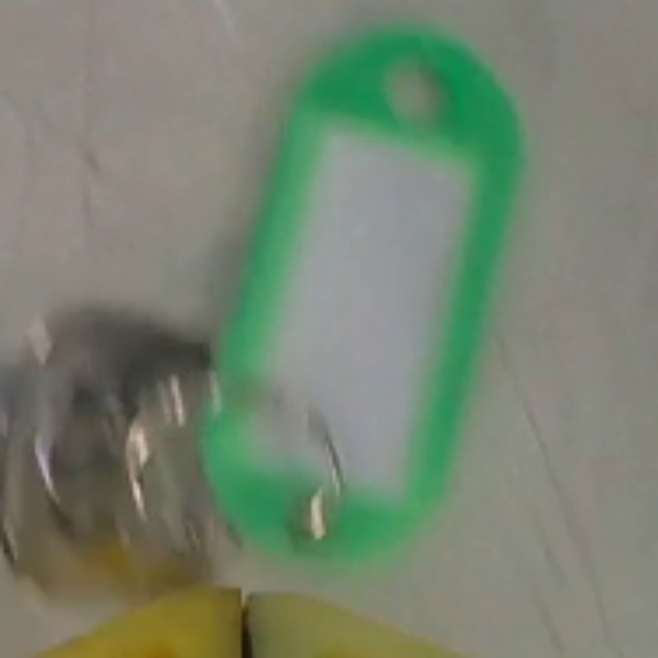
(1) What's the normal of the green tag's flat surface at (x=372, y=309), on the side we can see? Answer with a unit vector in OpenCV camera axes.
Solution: [0.16, -0.03, -0.99]
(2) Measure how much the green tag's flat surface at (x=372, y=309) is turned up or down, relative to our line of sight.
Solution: up by 2 degrees
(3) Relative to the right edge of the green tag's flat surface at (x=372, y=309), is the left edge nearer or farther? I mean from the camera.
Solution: nearer
